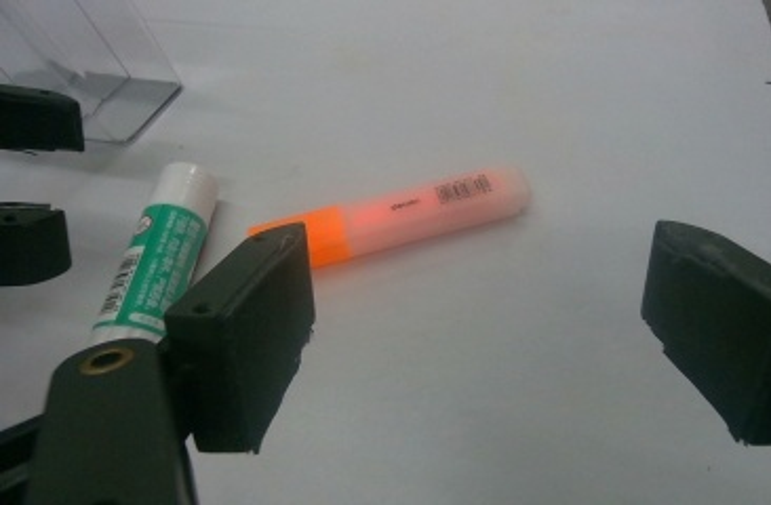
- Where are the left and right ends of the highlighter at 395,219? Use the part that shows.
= 256,257 and 528,183
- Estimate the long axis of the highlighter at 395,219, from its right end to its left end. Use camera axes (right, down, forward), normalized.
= (-0.96, 0.27, 0.03)
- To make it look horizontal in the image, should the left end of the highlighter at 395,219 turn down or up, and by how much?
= turn it up by 15 degrees
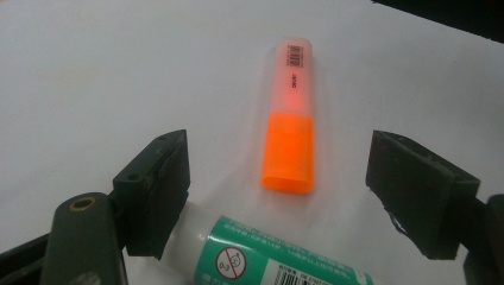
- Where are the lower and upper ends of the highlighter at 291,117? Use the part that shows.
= 286,192 and 295,38
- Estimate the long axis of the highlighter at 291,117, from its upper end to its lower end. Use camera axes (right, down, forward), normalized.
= (-0.13, 0.79, -0.60)
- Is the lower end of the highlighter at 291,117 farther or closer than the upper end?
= closer
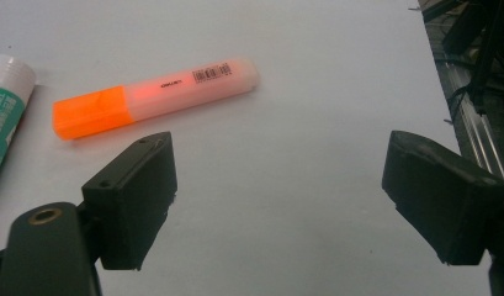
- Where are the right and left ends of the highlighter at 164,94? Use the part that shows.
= 256,69 and 51,125
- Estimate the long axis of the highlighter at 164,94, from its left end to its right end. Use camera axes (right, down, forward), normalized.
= (0.94, -0.30, 0.16)
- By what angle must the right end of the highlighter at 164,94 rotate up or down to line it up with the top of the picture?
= turn it down by 15 degrees
